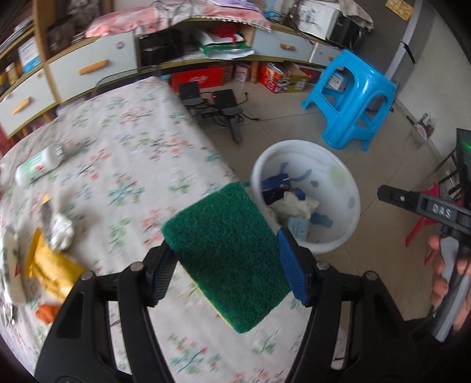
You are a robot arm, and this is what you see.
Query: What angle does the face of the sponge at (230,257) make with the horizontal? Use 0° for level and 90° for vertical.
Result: 12°
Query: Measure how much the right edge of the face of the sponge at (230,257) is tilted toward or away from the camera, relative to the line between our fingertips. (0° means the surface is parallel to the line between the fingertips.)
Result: 14° away from the camera
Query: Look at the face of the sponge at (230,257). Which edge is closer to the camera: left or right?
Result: the left edge
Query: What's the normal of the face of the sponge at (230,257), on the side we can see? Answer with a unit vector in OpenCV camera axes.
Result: x=0.29, y=-0.33, z=-0.90
